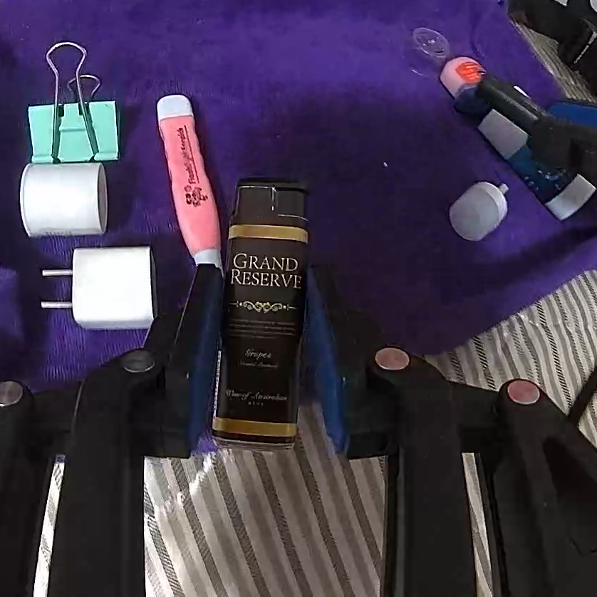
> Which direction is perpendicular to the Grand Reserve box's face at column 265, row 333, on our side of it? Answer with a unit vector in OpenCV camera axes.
(0.07, -0.10, -0.99)
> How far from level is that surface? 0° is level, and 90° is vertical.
11°
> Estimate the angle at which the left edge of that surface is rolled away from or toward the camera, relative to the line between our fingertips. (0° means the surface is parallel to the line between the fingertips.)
1° away from the camera
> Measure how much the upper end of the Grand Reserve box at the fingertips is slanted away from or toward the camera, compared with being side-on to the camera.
5° away from the camera
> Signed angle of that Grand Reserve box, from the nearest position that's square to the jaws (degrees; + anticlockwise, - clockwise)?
-7
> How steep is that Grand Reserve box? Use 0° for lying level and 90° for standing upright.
7°
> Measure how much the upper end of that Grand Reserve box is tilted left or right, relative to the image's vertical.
6° right
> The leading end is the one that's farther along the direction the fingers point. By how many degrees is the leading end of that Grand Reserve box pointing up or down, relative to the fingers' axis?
51° up
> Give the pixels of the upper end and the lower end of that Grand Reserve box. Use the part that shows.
column 276, row 179 and column 250, row 445
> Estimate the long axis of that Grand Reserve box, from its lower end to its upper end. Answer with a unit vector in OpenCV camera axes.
(0.08, -0.99, 0.11)
